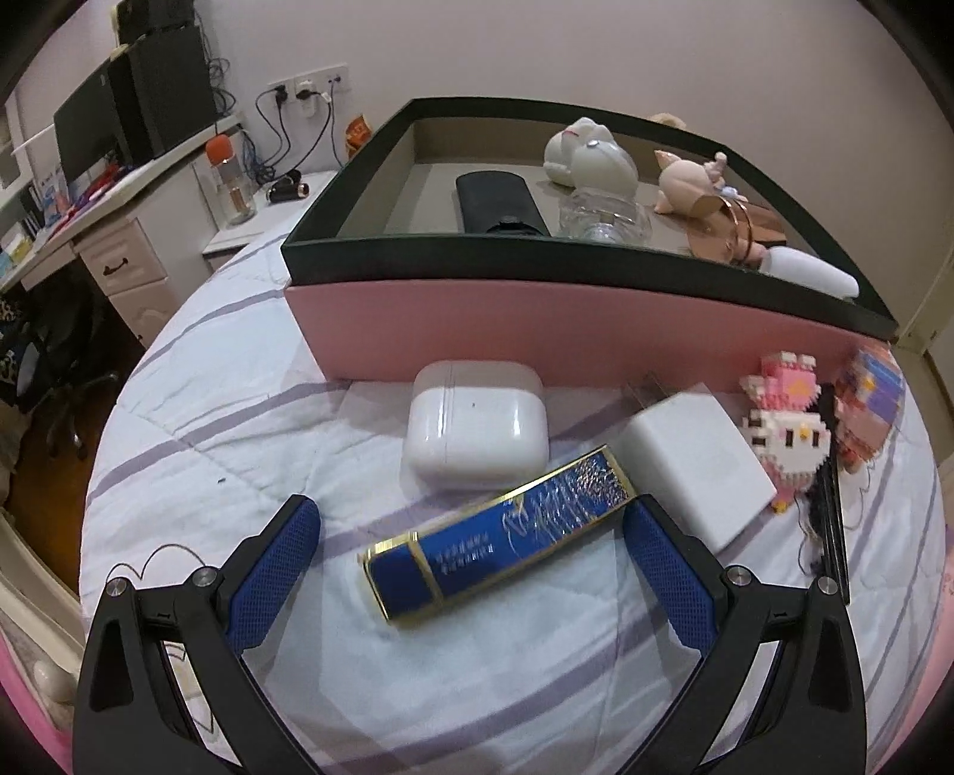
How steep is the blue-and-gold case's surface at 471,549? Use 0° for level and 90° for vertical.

9°

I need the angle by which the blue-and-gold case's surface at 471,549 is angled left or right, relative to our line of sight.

Right by 5°

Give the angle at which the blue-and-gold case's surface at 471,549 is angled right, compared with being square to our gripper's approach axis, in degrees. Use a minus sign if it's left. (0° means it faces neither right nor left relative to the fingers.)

5

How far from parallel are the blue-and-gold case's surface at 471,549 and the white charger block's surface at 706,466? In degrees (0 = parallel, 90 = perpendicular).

9°

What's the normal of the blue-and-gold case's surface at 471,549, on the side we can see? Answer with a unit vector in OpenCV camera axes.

x=0.11, y=-0.46, z=-0.88

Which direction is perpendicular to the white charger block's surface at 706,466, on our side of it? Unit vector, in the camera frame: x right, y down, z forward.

x=0.00, y=-0.57, z=-0.82

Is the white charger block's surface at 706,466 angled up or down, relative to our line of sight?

Up

